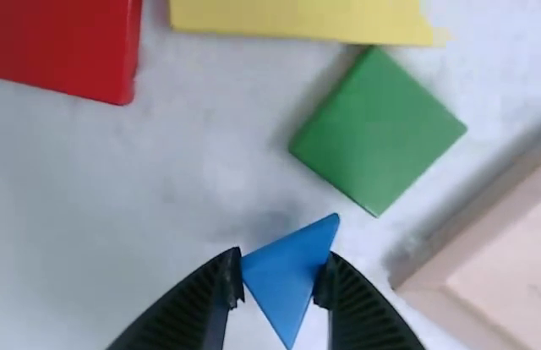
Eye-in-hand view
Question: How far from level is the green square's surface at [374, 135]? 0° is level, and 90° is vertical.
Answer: 4 degrees

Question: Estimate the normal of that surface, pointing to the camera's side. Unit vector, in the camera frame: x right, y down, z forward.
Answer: (-0.01, 0.30, -0.95)

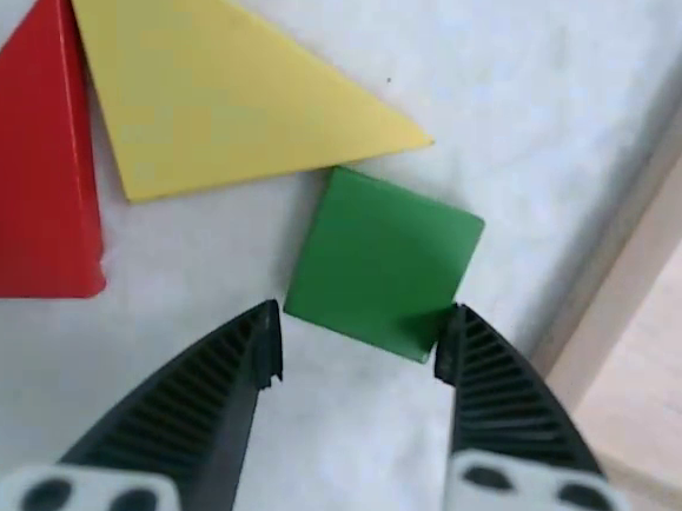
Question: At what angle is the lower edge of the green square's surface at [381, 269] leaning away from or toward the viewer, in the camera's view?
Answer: 15 degrees away from the viewer

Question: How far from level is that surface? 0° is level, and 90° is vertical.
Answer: 2 degrees

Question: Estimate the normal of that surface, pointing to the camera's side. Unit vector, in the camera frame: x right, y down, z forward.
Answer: (-0.04, 0.24, -0.97)

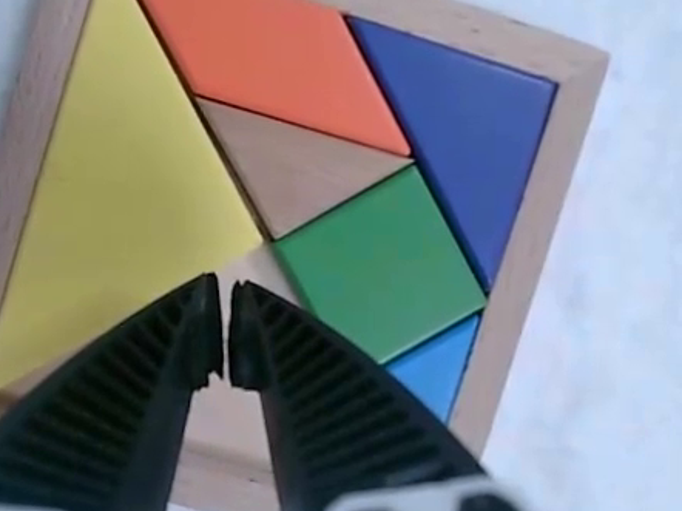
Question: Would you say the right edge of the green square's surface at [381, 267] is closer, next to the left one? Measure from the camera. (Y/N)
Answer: N

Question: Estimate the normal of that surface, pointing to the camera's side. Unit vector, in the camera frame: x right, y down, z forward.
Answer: (0.18, 0.09, -0.98)

